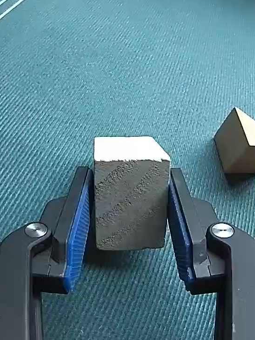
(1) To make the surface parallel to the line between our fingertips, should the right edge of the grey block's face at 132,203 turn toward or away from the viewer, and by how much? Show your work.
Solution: Normal (right, down, forward): x=0.05, y=0.31, z=-0.95
Line between the fingertips: x=1.00, y=0.00, z=0.02
Result: Turn it toward the viewer by 2°
